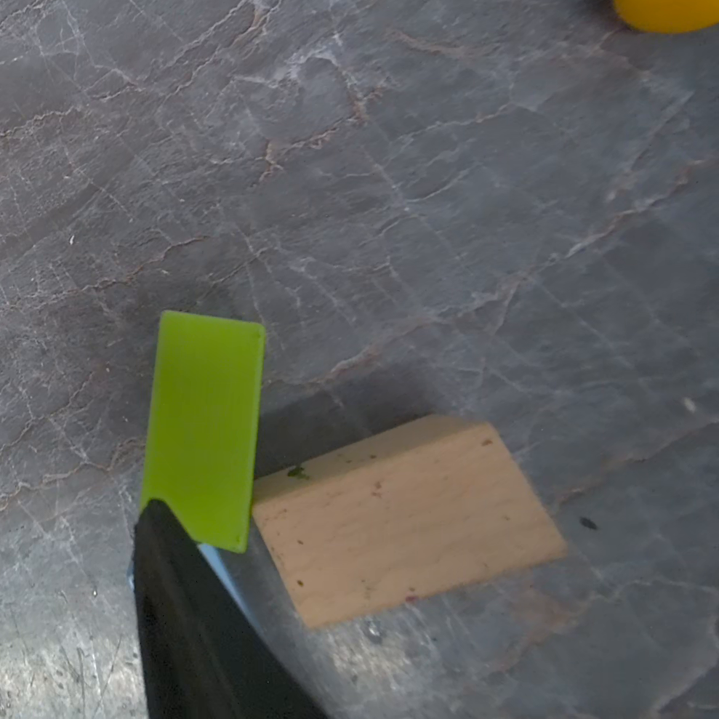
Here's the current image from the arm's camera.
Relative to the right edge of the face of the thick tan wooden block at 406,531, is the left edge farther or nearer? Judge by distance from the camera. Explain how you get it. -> Normal (right, down, forward): x=0.28, y=-0.06, z=-0.96
Result: nearer
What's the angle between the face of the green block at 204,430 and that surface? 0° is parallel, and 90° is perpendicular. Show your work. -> Normal (right, down, forward): x=0.25, y=-0.06, z=-0.97
Other normal: x=0.28, y=-0.06, z=-0.96
Result: 2°
